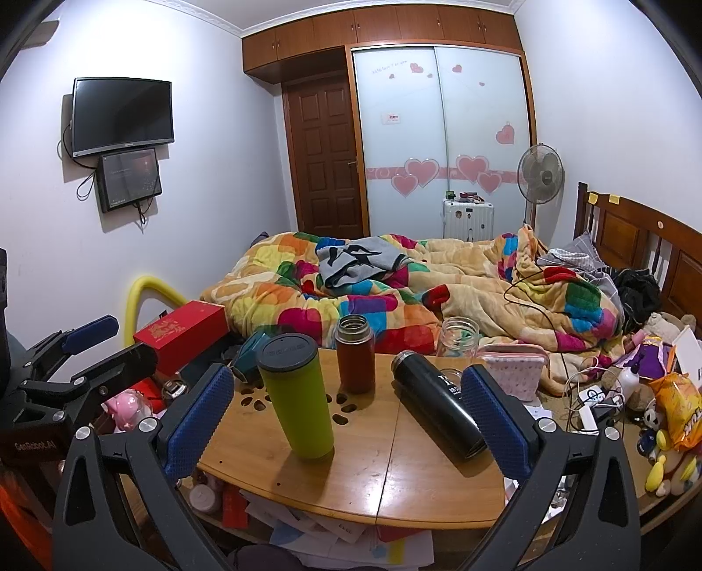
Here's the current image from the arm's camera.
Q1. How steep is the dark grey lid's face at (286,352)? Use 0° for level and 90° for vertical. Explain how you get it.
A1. Normal (right, down, forward): [-0.09, -0.92, -0.38]
Up: [-0.06, -0.91, -0.41]
Result: 2°.

